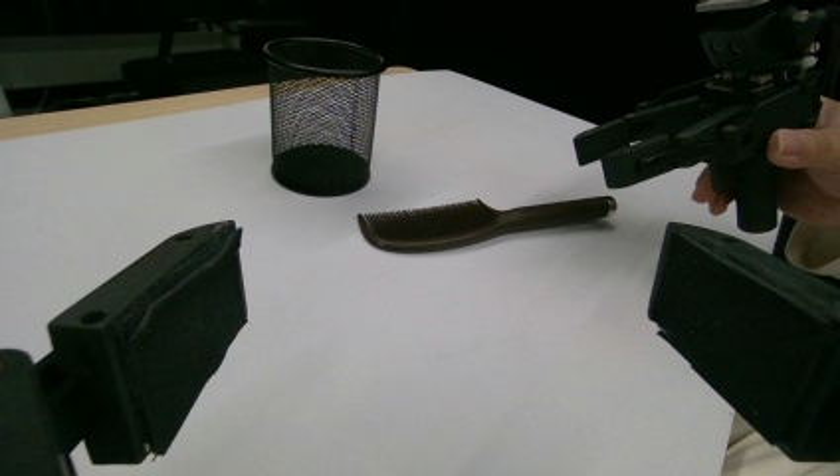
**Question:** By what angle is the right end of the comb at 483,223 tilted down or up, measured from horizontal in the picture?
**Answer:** 6° up

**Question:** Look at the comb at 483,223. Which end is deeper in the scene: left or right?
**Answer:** right

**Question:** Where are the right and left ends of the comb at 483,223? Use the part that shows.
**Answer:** 615,209 and 360,236

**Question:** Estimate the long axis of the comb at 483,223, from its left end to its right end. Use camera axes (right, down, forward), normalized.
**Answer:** x=0.94, y=-0.10, z=0.32

